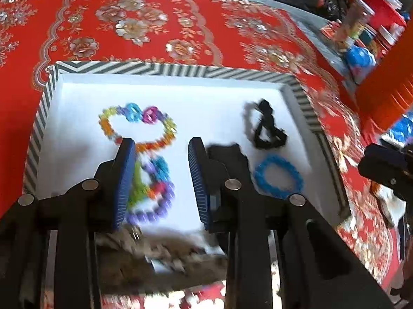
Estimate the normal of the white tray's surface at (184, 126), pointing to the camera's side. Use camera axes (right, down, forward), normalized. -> x=0.34, y=-0.38, z=-0.86
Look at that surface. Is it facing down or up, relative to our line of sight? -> Up
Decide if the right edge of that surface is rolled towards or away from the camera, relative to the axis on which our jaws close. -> Away
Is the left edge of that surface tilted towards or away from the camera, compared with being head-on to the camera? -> Towards
